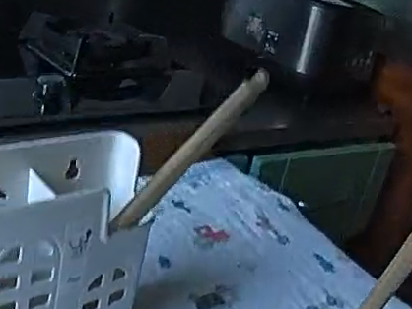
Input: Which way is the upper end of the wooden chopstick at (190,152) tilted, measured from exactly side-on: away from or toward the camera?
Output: Toward the camera
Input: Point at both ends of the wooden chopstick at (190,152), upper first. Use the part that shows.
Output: (266,72) and (112,233)
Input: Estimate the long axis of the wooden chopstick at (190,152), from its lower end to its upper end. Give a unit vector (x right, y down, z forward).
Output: x=0.60, y=-0.61, z=-0.51
